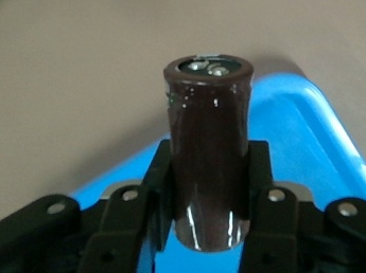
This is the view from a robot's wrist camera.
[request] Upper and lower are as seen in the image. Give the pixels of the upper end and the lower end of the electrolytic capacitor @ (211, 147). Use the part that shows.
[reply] (209, 55) and (213, 252)
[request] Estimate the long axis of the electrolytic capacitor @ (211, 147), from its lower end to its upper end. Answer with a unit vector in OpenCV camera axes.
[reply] [-0.04, -0.89, -0.45]
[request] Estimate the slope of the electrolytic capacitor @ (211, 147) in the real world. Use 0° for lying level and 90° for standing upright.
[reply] 6°
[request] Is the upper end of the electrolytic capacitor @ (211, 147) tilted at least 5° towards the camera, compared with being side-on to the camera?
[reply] Yes
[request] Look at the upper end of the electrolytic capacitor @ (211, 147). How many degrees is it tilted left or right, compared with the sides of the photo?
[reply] Left by 1°
